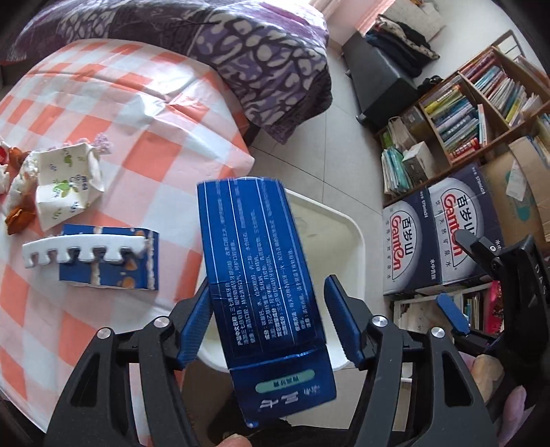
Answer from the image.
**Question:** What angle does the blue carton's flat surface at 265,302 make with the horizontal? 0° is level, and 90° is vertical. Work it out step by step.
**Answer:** Normal (right, down, forward): x=0.14, y=-0.41, z=-0.90
Up: x=0.44, y=-0.32, z=-0.84
Result: 19°.

